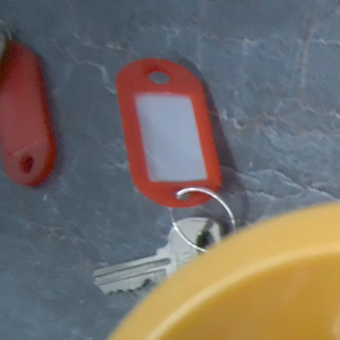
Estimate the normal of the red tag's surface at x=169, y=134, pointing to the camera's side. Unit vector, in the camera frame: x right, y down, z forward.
[-0.24, -0.60, -0.76]
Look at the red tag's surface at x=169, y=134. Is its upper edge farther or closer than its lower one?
farther
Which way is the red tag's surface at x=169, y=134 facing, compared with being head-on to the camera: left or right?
left
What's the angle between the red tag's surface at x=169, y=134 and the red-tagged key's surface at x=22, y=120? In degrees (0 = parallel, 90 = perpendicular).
33°
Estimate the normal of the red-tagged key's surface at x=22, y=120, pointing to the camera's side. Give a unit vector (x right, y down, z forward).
[-0.72, -0.33, -0.61]
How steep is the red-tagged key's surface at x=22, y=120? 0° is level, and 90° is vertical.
1°
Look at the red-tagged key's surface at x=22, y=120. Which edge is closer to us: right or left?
right
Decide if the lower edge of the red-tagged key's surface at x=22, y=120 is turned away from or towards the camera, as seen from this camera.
towards
